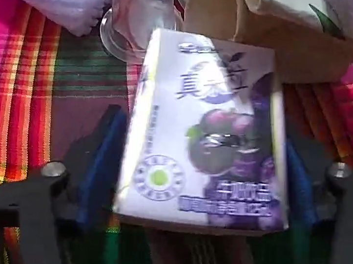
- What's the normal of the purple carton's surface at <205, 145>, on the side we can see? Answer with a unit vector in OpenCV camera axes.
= [0.05, -0.36, -0.93]
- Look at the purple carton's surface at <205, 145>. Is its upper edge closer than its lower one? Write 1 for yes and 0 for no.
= 0
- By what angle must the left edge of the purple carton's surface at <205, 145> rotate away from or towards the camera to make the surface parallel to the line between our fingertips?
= turn it away from the camera by 5 degrees
